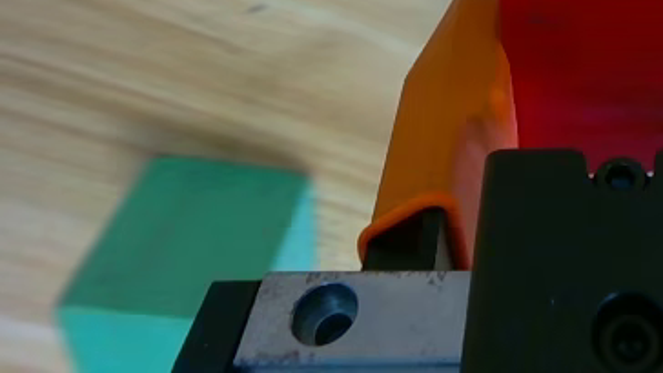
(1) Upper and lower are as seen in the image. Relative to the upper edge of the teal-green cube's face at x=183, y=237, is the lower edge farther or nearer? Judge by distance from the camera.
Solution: Nearer
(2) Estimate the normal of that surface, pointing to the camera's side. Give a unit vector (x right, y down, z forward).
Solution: x=-0.04, y=-0.64, z=-0.76
